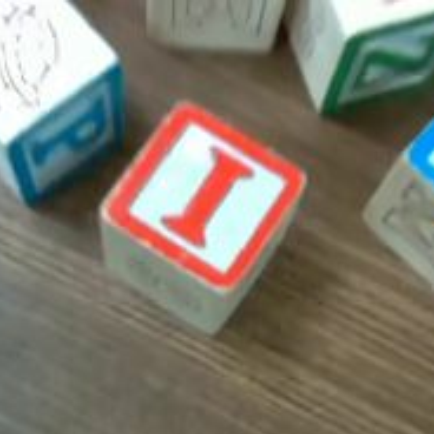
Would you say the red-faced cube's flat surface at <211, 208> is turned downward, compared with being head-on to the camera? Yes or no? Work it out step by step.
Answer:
Normal (right, down, forward): [0.07, -0.41, -0.91]
Result: no
